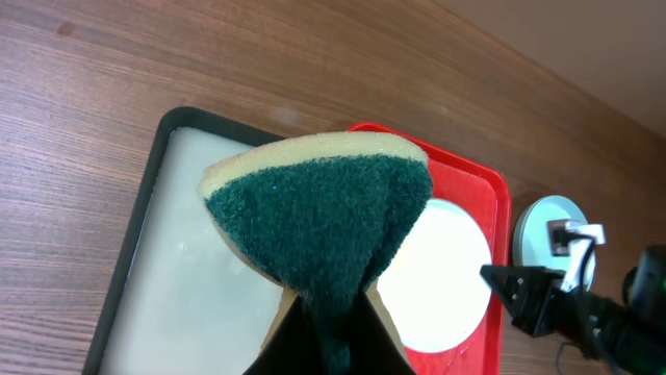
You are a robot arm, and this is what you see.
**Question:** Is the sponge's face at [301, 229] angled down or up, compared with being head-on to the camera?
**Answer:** Down.

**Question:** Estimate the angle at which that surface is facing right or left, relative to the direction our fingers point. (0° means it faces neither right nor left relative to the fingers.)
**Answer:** 3 degrees right.

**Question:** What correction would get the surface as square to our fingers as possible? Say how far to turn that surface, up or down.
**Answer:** Turn it 16 degrees down.

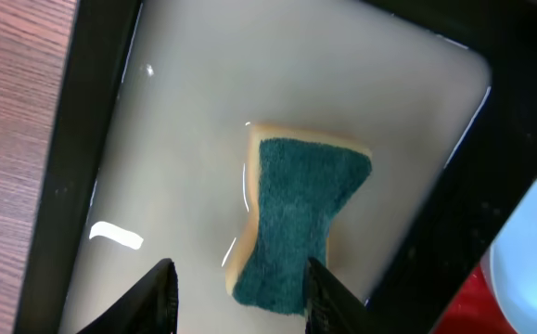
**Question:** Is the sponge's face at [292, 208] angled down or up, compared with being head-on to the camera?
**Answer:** Down.

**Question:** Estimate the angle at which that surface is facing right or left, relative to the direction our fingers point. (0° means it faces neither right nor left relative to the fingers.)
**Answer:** 1 degree left.

